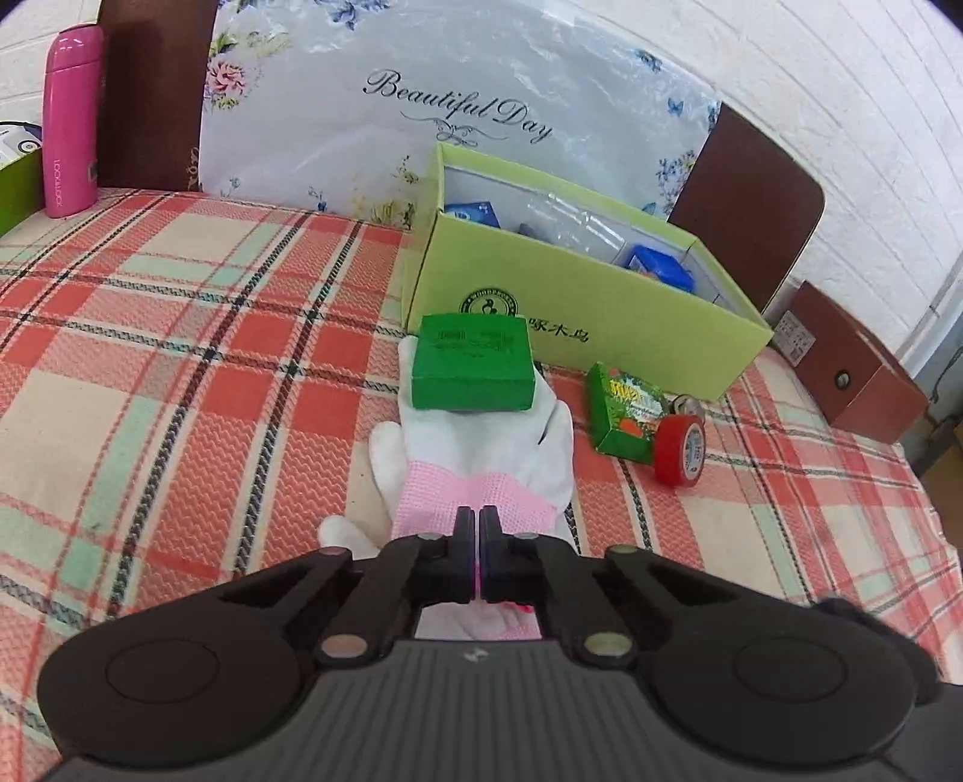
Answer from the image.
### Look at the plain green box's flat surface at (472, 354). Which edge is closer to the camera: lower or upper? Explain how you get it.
Normal (right, down, forward): [0.02, -0.75, -0.67]
Result: the lower edge

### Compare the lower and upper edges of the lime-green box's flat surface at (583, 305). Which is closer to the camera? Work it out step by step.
Normal (right, down, forward): [0.06, 0.74, -0.67]
Result: the upper edge

